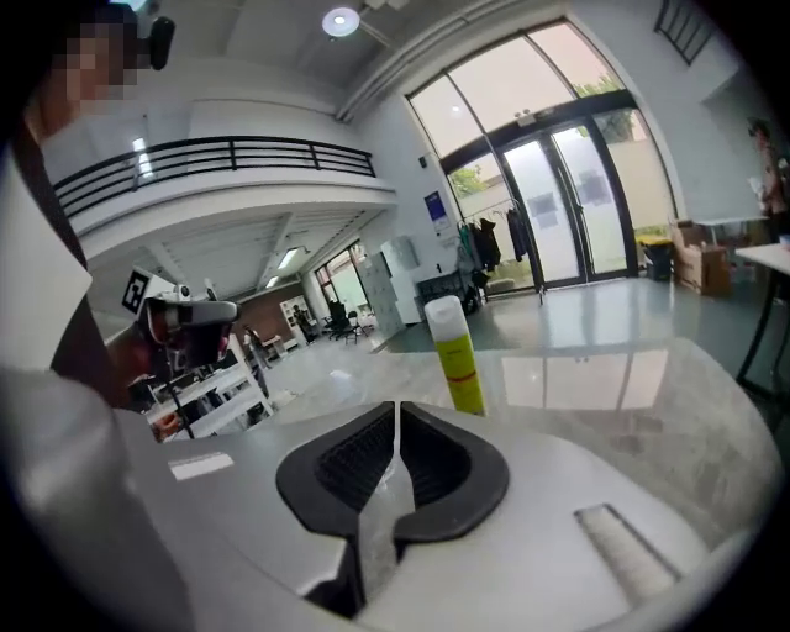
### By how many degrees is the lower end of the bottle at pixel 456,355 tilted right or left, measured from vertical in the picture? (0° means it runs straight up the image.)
Right by 14 deg.

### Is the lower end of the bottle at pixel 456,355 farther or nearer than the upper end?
Farther.

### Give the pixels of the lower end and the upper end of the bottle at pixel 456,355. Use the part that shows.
471,418 and 440,297

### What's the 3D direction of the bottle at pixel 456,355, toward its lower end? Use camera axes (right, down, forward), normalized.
x=0.32, y=0.93, z=0.19

